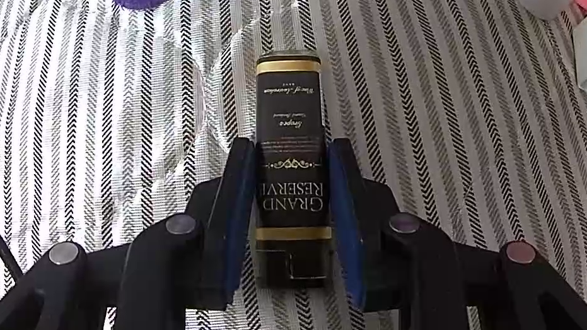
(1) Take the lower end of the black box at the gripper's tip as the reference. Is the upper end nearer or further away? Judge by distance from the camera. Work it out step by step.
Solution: Ends: upper <286, 53>; lower <294, 287>
Axis, lower to upper (right, down, forward): [-0.04, -0.99, 0.15]
Result: Further away.
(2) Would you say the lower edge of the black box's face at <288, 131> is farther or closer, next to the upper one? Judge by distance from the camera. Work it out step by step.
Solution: Normal (right, down, forward): [-0.04, -0.20, -0.98]
Result: Closer.
